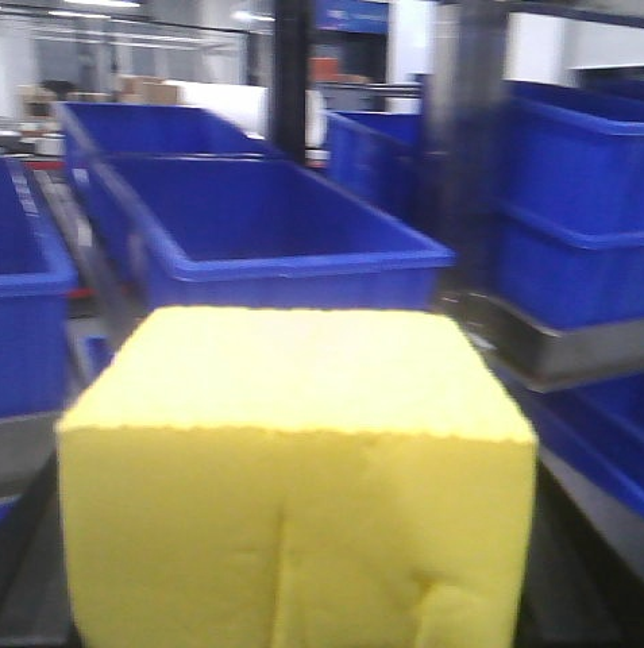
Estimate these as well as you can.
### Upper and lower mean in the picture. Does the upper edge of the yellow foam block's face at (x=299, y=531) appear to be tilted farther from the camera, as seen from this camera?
no

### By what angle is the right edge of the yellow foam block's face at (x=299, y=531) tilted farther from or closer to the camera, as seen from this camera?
2° closer

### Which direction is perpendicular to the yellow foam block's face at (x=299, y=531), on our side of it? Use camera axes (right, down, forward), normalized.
x=0.01, y=0.37, z=-0.93

